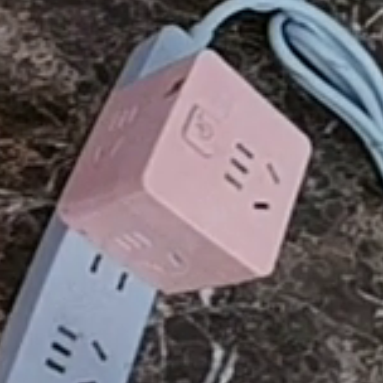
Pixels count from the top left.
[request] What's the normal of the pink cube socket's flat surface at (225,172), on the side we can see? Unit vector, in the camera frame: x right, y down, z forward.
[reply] [0.60, -0.17, -0.78]
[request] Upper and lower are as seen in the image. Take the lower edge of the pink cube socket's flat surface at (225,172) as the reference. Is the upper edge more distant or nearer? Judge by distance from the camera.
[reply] more distant
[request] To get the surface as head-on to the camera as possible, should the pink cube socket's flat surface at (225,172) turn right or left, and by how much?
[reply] turn it left by 40°
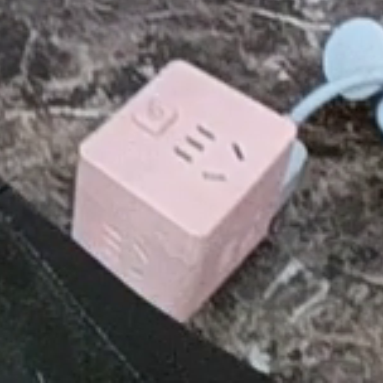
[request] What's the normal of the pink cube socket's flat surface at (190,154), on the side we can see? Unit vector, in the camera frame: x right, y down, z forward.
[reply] [0.11, -0.59, -0.80]
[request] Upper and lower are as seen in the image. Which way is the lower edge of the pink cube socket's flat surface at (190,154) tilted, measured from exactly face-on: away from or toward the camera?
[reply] toward
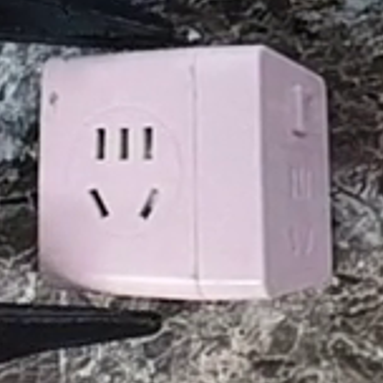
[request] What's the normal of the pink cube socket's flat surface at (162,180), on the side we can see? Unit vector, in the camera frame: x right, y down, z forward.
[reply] [-0.41, -0.03, -0.91]
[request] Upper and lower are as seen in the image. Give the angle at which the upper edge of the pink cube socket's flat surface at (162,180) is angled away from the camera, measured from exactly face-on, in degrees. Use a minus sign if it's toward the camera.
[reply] 3
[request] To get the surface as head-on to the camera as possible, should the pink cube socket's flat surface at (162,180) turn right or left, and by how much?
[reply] turn it right by 26°
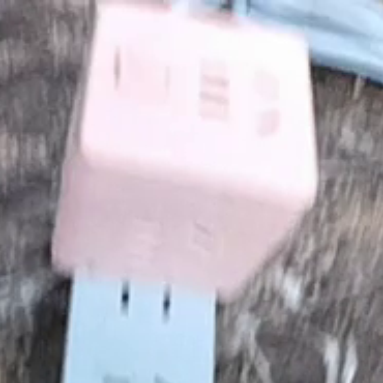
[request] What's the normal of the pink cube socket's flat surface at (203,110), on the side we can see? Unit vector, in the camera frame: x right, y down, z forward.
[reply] [0.29, -0.53, -0.80]
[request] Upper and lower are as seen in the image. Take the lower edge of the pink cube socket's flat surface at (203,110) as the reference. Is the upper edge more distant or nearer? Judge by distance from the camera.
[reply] more distant
